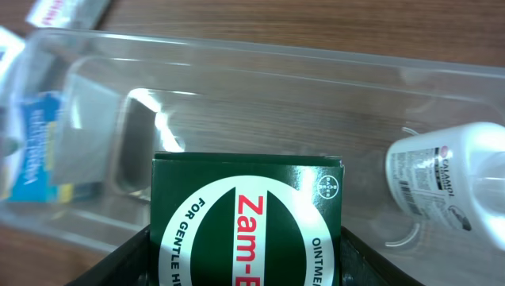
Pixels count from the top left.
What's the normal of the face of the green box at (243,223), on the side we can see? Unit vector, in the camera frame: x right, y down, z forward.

(0.02, -0.05, -1.00)

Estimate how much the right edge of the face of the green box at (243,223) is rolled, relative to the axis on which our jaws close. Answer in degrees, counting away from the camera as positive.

1

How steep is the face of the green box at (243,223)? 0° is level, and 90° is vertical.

11°.

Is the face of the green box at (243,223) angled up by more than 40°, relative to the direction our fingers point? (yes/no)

No.

